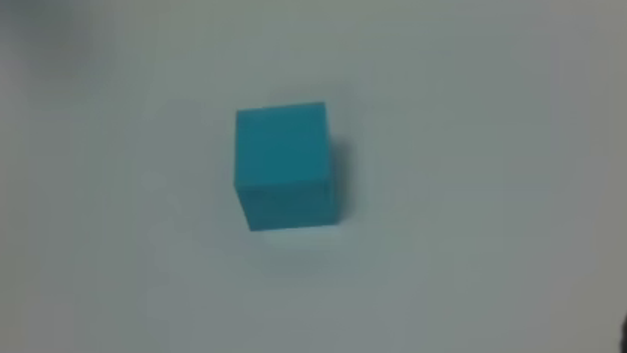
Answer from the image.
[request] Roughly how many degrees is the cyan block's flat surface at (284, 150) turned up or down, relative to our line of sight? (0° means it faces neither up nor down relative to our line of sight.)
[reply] Up by 34°
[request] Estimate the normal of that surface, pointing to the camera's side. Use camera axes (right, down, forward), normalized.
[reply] (-0.06, -0.54, -0.84)
